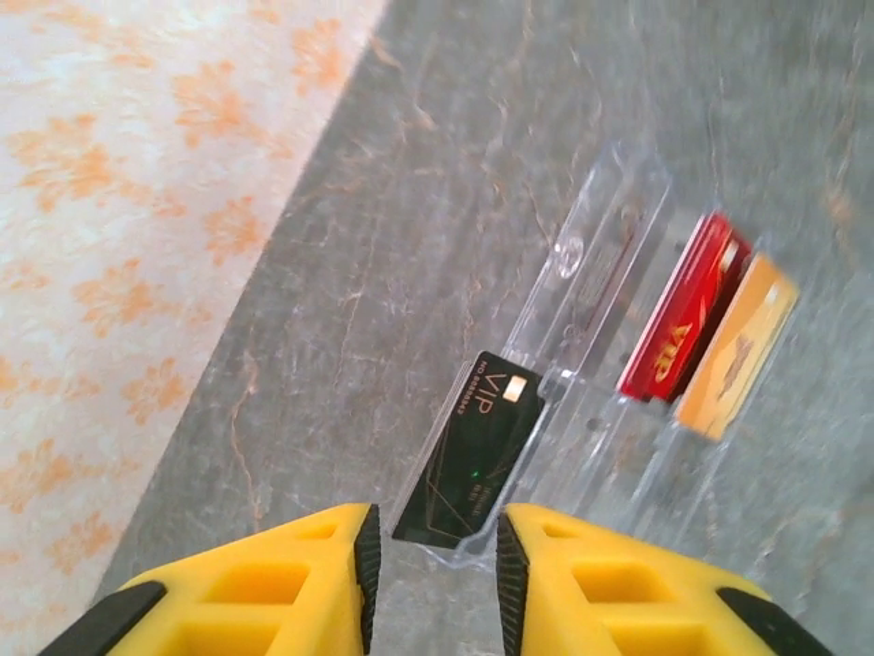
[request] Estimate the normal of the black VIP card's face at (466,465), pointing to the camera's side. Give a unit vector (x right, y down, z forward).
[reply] (0.29, 0.18, -0.94)
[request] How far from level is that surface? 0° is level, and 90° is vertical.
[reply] 46 degrees.
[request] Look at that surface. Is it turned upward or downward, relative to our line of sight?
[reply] Downward.
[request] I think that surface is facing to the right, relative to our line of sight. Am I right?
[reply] Yes.
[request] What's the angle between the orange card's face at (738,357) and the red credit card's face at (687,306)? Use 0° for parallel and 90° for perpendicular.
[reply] 0 degrees.
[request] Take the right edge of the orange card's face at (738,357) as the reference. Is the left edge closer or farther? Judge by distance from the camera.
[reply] Closer.
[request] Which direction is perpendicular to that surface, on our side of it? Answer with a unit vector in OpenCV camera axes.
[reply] (0.51, 0.29, -0.81)
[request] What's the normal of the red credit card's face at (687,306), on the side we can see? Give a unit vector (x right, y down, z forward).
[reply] (0.50, 0.29, -0.81)
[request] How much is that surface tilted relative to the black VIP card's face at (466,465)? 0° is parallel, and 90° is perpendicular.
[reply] 16 degrees.
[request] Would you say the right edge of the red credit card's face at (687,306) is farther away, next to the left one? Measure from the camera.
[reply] Yes.
